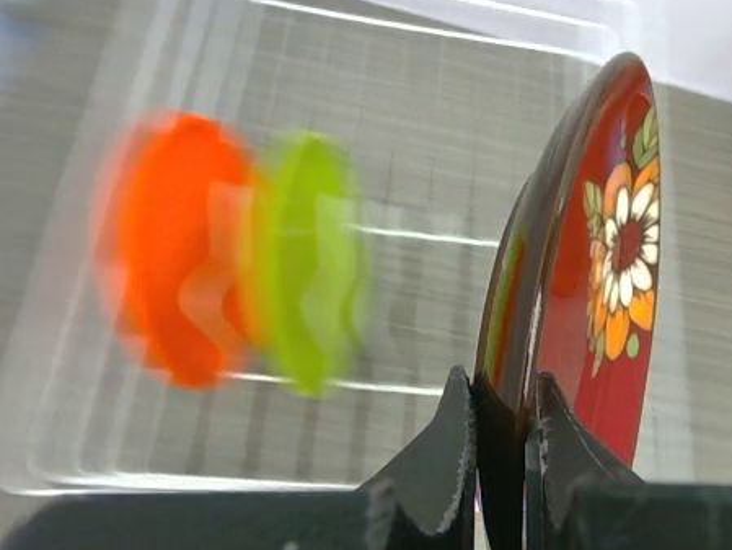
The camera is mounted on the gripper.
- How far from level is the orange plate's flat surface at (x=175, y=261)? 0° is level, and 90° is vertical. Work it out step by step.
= Normal (right, down, forward): x=0.79, y=0.08, z=-0.60
Up: x=0.00, y=-0.40, z=-0.92
Result: 59°.
